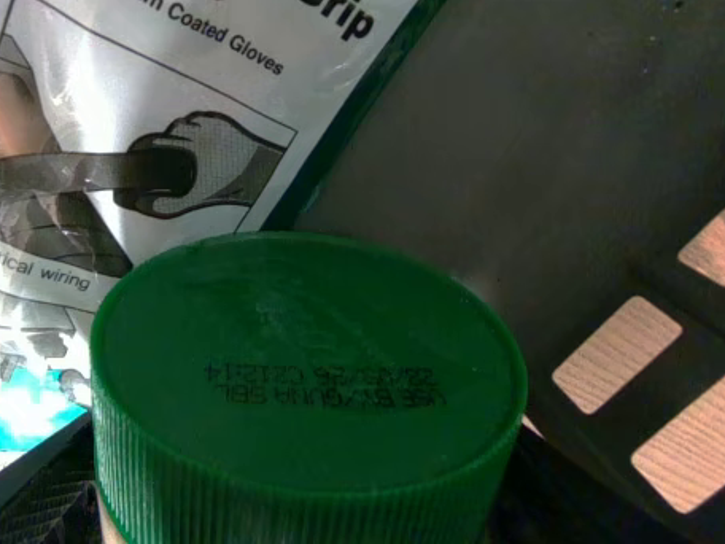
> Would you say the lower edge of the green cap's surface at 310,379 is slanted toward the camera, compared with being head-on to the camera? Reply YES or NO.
YES
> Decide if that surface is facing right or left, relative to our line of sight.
right
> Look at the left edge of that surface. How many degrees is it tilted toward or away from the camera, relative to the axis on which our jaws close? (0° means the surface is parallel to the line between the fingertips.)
toward by 4°
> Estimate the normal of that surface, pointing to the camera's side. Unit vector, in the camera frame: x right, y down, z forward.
[0.17, -0.80, -0.58]
